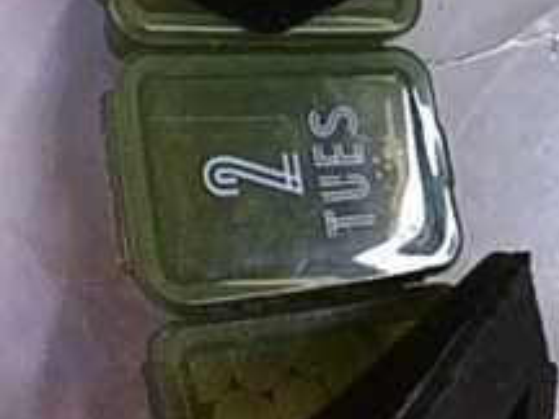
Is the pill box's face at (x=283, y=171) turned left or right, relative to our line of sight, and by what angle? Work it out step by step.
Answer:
Normal (right, down, forward): [0.10, -0.07, -0.99]
Result: Right by 6°
